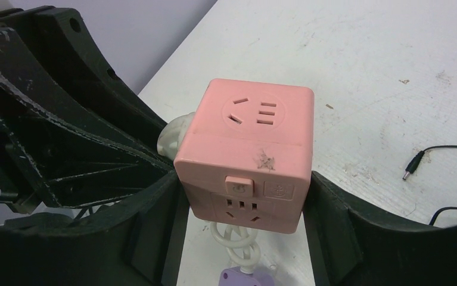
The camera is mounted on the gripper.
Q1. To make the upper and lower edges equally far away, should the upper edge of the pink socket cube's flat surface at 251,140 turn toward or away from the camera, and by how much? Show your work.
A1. Normal (right, down, forward): (-0.08, -0.64, -0.77)
Result: turn it 40 deg toward the camera

